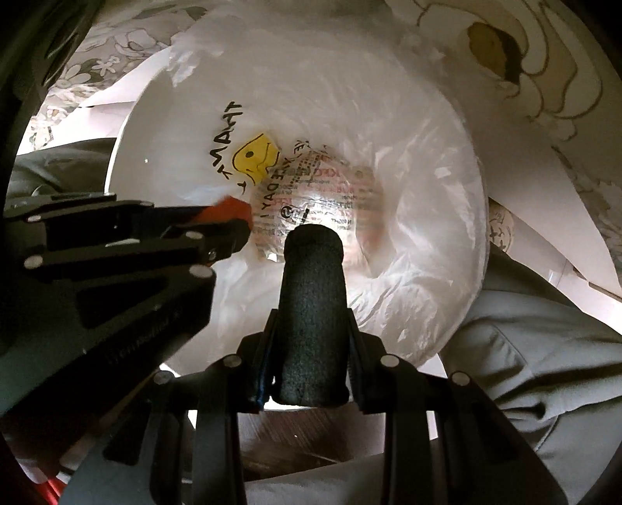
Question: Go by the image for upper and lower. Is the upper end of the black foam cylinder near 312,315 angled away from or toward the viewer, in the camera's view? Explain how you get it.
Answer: Ends: upper 317,224; lower 307,406
Axis, lower to upper (right, down, forward): x=0.05, y=-0.80, z=0.59
Result: Away.

